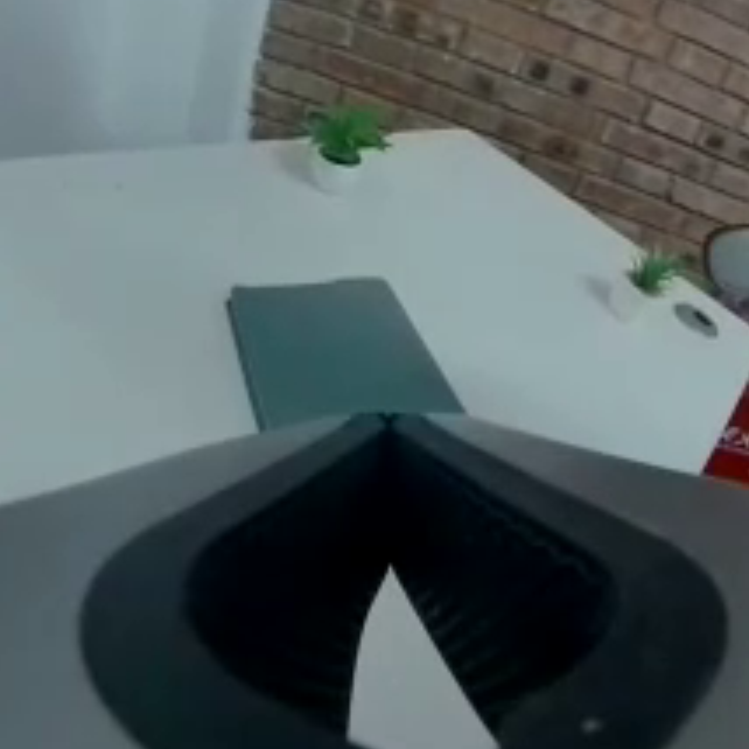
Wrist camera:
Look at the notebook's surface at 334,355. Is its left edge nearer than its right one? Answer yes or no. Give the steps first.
Normal (right, down, forward): [0.27, -0.62, -0.74]
Result: yes
